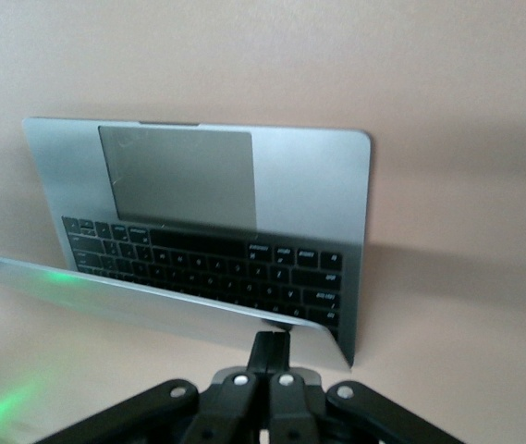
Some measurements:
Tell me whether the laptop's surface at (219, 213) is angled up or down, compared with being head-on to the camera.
Down
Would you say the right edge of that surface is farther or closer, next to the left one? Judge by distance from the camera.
Closer
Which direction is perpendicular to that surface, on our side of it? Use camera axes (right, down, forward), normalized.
(-0.37, 0.39, -0.85)
